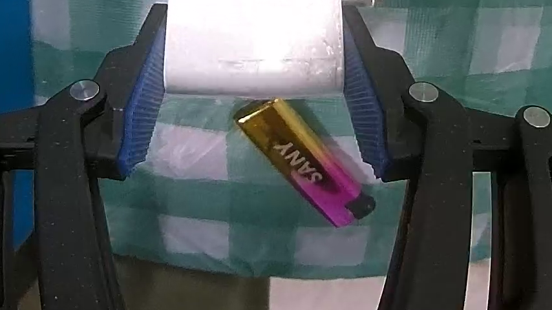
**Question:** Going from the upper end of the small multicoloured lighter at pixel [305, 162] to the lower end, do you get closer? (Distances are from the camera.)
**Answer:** no

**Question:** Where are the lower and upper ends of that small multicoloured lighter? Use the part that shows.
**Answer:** [360, 220] and [252, 100]

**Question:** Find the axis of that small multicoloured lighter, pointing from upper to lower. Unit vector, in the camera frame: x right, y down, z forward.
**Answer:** x=0.58, y=0.69, z=0.44

